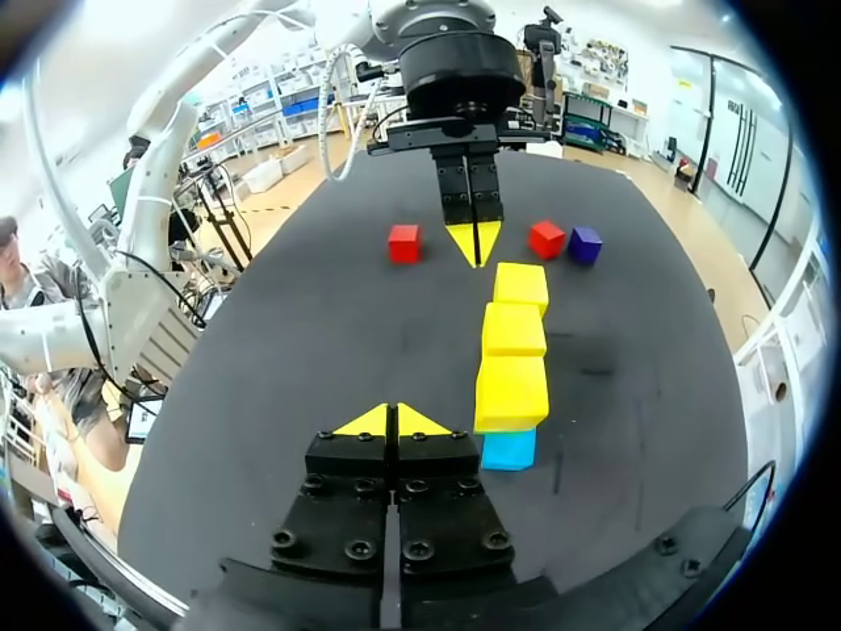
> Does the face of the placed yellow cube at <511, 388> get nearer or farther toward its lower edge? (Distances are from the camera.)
Nearer.
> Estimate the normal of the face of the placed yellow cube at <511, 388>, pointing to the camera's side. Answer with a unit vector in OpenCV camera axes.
(-0.07, -0.61, -0.79)
